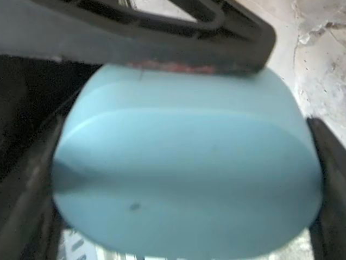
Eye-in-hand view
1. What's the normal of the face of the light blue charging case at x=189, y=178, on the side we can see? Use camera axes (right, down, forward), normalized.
(-0.04, 0.64, -0.77)
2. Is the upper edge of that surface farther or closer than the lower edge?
closer
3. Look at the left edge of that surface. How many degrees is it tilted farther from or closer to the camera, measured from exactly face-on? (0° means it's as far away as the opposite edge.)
0°
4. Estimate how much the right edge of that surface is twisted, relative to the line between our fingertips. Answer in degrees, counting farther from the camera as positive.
0
